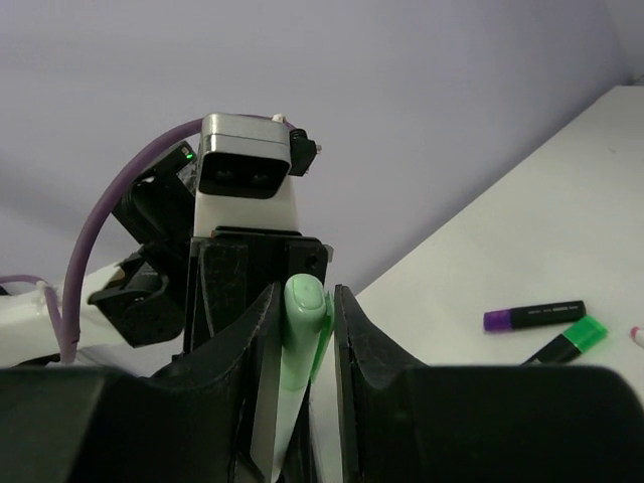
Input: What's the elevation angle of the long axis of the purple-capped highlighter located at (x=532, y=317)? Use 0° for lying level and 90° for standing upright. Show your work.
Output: Ends: right (x=585, y=309); left (x=483, y=323)
Axis, left to right (right, down, forward): (0.73, -0.25, -0.63)
Up: (-0.63, -0.66, -0.39)
Result: 3 deg.
